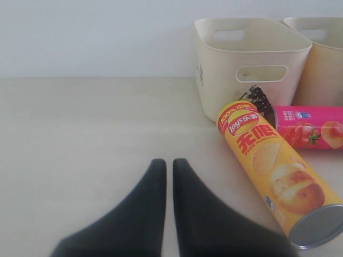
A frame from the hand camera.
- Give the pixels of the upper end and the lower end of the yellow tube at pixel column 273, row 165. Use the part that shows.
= column 228, row 105 and column 329, row 240
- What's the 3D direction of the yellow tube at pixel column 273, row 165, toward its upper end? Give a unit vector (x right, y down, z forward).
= x=-0.19, y=-0.58, z=0.79
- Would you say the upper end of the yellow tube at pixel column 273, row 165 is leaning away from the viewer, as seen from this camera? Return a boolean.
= true
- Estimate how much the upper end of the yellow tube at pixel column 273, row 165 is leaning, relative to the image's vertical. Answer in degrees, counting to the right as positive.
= -37
